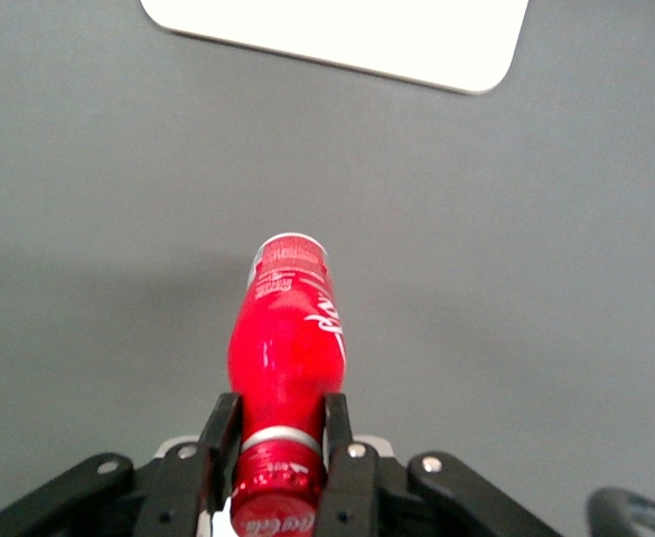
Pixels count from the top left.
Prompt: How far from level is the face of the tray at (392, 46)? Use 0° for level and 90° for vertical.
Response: 2 degrees

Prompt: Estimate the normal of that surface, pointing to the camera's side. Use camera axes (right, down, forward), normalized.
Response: [0.07, 0.22, -0.97]

